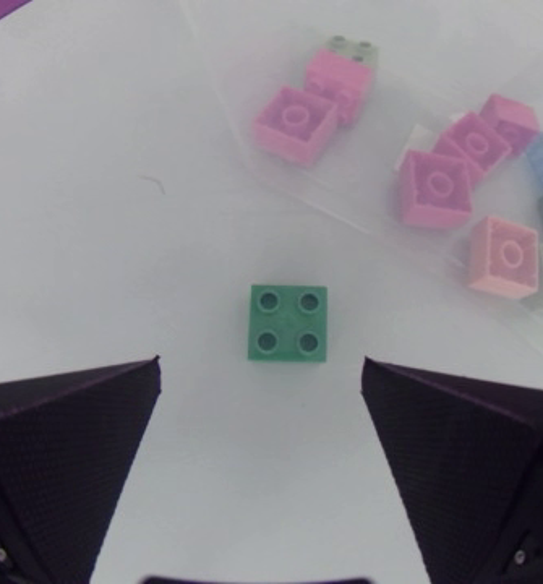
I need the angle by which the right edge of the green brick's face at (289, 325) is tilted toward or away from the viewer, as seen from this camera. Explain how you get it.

Normal (right, down, forward): (-0.06, -0.20, -0.98)
Result: 1 deg toward the viewer

